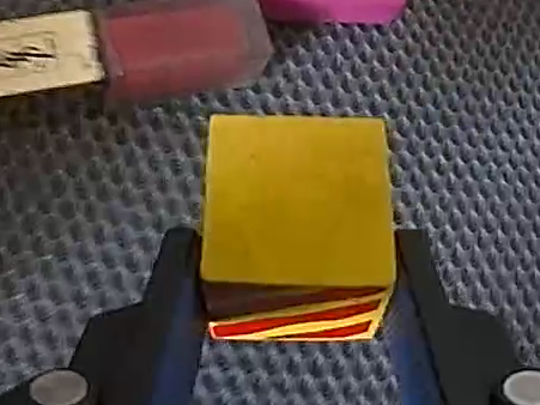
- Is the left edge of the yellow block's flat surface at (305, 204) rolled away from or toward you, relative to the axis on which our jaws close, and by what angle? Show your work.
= Normal (right, down, forward): [-0.02, -0.44, -0.90]
Line between the fingertips: [1.00, 0.01, -0.02]
Result: away from me by 1°
